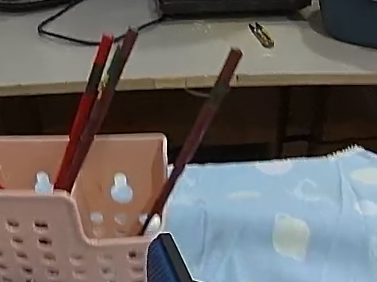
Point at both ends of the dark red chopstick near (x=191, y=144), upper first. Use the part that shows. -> (x=239, y=49) and (x=139, y=237)
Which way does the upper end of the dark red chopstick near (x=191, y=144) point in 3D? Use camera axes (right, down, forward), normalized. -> x=0.46, y=-0.86, z=-0.20
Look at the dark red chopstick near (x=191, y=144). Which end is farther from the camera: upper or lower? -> lower
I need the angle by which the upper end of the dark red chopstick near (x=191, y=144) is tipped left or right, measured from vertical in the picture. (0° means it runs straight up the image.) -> 28 deg right
